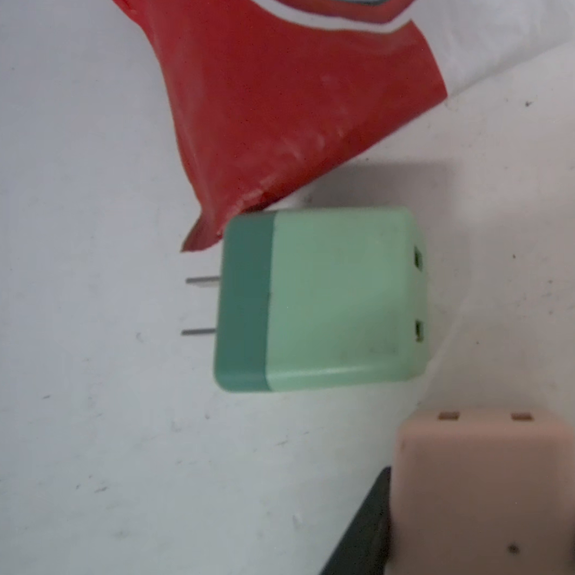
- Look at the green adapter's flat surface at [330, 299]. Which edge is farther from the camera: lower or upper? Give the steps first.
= Normal (right, down, forward): x=-0.45, y=-0.17, z=-0.88
Result: Upper.
